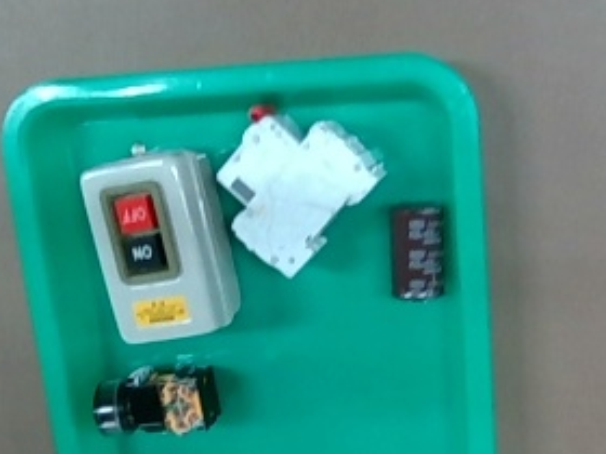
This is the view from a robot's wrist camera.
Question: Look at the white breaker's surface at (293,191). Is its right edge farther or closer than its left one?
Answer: closer

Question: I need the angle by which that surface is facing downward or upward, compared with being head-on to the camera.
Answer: down by 7°

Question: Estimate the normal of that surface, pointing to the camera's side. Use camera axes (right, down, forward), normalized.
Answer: (-0.23, 0.16, -0.96)

